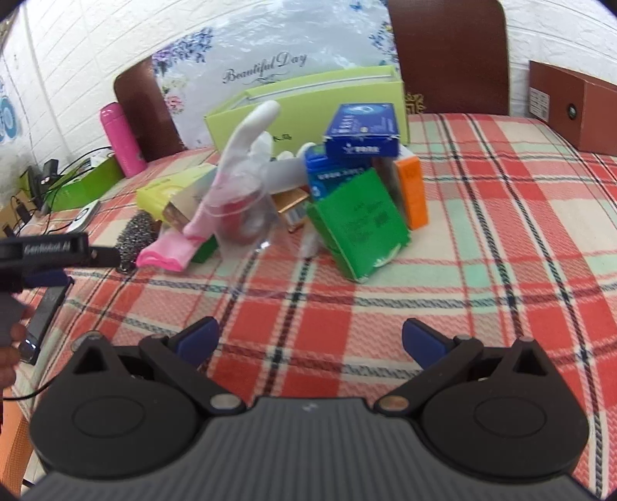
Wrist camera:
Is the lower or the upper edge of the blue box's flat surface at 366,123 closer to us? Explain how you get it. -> Normal (right, down, forward): x=-0.16, y=-0.74, z=-0.65
Result: lower
